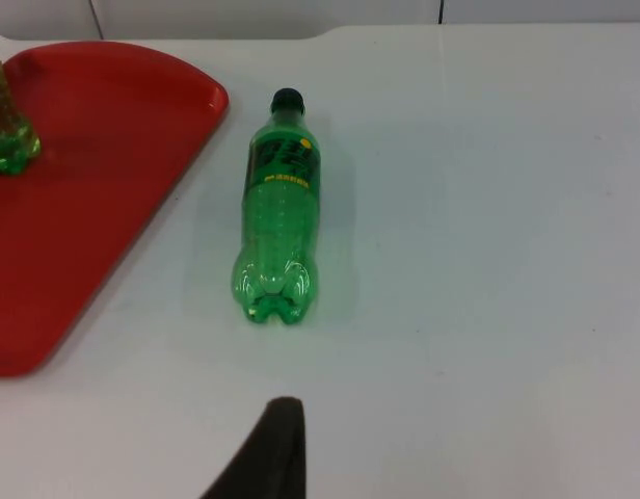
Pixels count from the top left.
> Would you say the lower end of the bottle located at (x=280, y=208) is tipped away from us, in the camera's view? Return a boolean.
False
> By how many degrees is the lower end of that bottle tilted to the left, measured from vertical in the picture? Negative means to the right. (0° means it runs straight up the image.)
3
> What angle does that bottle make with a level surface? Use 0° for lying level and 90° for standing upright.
6 degrees
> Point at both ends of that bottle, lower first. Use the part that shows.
(x=273, y=323) and (x=286, y=89)
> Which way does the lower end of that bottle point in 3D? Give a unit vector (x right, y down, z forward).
[-0.01, 0.82, -0.57]
